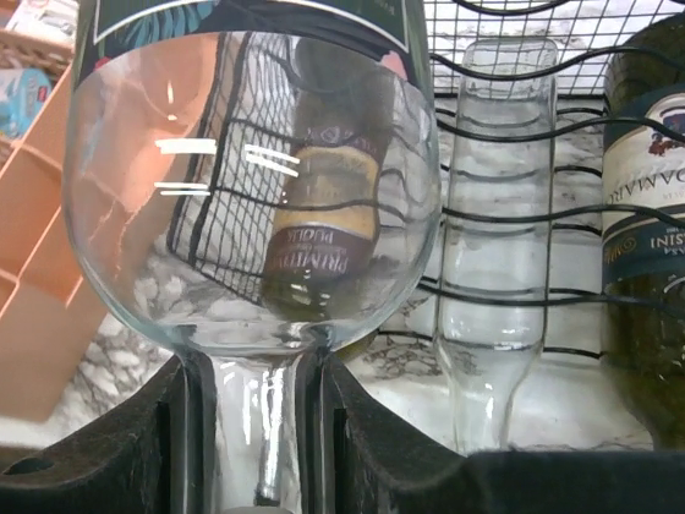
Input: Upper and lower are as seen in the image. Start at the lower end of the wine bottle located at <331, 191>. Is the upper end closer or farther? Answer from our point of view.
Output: farther
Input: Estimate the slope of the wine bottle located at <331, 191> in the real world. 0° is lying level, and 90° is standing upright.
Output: 15 deg
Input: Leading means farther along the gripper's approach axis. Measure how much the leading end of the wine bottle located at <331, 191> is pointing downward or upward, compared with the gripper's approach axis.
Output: 40 deg upward
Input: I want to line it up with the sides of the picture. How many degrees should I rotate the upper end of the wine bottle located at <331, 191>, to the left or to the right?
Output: turn it 12 deg to the left
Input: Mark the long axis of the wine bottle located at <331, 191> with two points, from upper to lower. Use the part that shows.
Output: <361, 47> and <304, 322>
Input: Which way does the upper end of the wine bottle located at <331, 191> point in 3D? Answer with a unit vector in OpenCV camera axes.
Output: (0.20, -0.98, 0.09)
